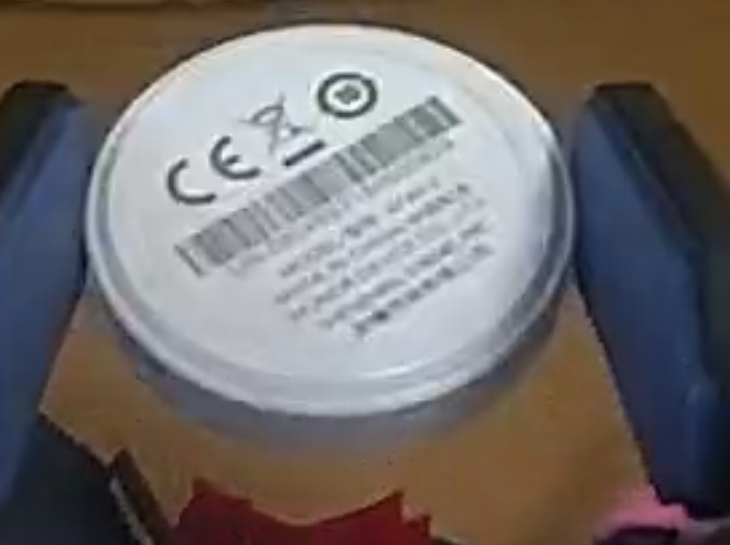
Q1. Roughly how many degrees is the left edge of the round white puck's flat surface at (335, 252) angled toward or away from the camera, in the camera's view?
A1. Away from the camera by 1°.

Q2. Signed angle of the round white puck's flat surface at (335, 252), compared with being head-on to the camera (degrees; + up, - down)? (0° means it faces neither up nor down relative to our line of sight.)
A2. 30

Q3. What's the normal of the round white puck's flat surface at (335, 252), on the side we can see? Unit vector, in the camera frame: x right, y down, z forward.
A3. x=0.00, y=-0.49, z=-0.87

